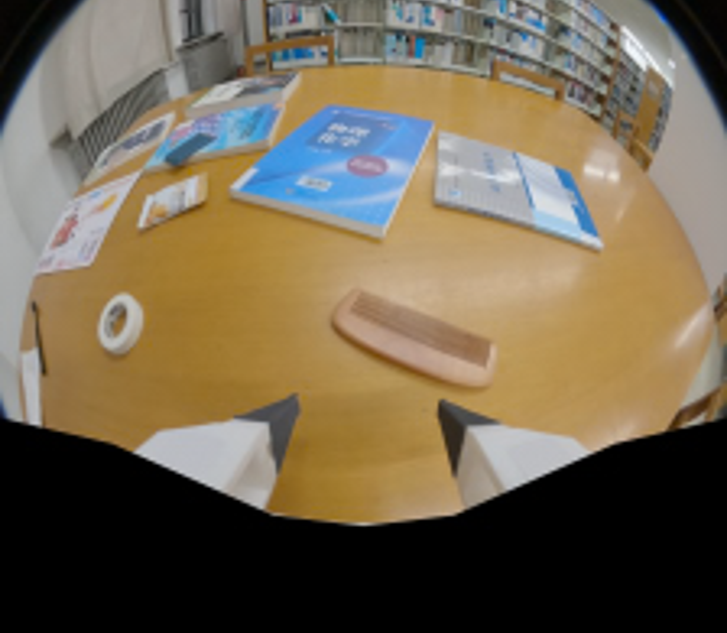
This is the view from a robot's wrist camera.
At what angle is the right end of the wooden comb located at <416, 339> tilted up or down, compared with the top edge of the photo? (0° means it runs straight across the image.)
23° down
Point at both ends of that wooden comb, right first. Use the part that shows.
<494, 371> and <338, 304>
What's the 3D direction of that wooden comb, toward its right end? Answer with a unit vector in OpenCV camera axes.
[0.89, 0.41, -0.19]
